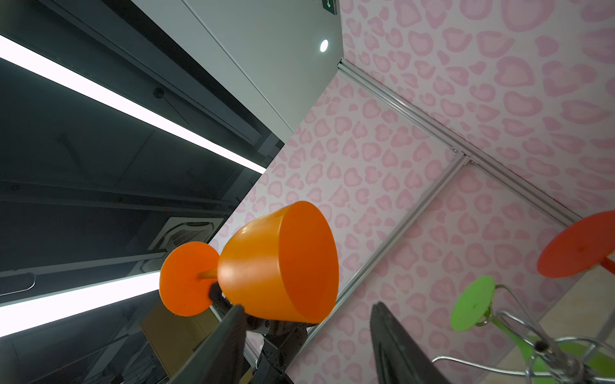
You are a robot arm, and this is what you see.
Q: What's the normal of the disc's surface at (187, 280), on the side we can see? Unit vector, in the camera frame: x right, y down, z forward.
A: x=0.63, y=-0.18, z=-0.76
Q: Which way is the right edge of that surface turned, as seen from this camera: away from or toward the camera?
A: Away.
